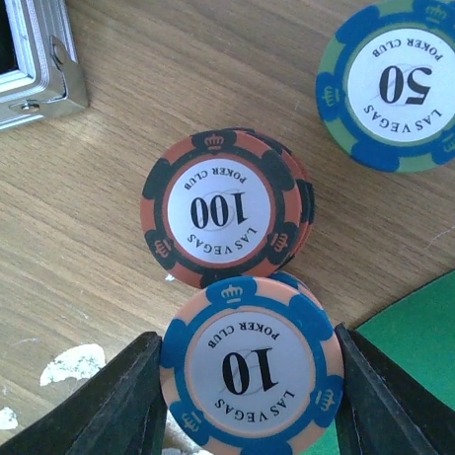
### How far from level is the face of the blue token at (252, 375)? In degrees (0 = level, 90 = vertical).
1 degree

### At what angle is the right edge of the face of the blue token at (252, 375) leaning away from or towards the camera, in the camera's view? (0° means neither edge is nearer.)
Towards by 6 degrees

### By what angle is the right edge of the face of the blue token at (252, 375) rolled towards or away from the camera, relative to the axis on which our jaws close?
Towards by 6 degrees

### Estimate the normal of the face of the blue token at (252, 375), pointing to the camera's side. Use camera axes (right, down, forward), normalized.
(-0.15, 0.01, -0.99)

